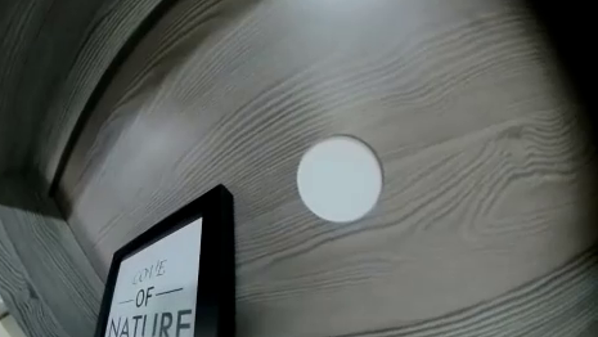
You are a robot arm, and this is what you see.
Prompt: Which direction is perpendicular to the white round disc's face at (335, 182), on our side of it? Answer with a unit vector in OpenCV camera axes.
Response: [-0.03, 0.02, -1.00]

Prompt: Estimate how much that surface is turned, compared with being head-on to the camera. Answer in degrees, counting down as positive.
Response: 4

